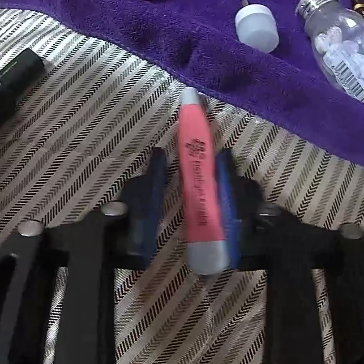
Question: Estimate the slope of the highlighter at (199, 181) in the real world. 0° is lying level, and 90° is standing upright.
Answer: 0°

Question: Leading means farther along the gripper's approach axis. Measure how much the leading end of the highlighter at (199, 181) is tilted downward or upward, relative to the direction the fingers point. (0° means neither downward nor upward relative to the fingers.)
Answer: 42° up

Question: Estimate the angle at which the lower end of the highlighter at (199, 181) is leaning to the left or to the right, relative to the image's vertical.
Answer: 6° right

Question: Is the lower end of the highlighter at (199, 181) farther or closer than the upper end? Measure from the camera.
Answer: closer

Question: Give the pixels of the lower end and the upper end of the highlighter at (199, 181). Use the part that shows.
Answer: (208, 274) and (189, 87)

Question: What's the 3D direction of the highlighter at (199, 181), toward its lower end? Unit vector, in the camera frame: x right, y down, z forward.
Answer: [0.07, 0.97, -0.23]

